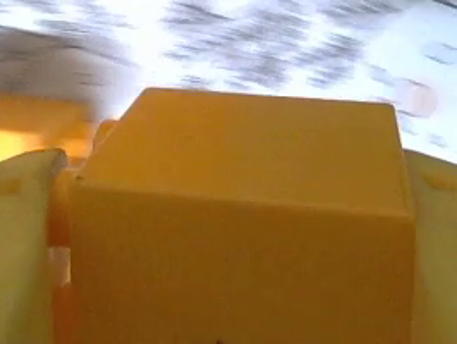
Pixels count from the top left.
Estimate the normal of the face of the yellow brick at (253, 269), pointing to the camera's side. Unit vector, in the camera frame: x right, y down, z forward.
(-0.11, 0.49, -0.86)

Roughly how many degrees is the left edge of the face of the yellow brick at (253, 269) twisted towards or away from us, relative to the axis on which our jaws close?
8° away from us

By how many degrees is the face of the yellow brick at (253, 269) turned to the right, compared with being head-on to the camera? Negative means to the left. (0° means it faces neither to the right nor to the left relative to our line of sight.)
-6

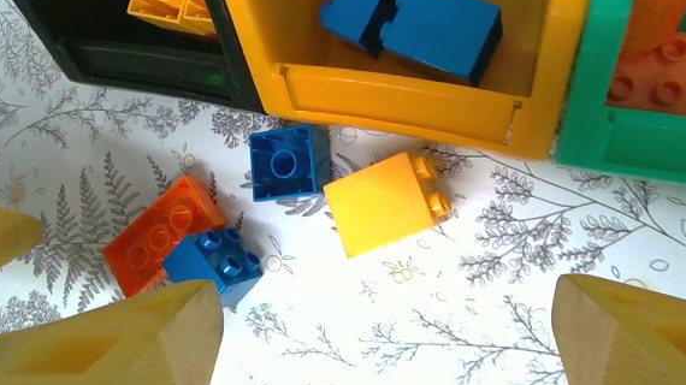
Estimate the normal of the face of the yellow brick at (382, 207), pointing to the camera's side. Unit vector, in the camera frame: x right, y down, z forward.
(-0.35, 0.00, -0.94)

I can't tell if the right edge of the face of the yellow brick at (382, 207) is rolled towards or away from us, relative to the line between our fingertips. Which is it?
Towards us

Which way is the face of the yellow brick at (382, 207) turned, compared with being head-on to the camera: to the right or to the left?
To the left

